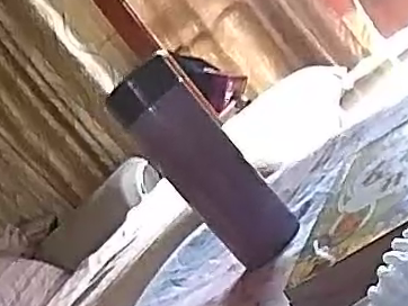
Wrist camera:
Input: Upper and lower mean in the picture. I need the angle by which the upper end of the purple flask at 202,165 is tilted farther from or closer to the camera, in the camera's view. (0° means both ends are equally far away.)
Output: closer by 3 degrees
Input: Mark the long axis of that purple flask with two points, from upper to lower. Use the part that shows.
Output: 127,75 and 280,253
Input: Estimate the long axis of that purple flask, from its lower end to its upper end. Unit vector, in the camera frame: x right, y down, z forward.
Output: x=-0.66, y=-0.75, z=-0.03
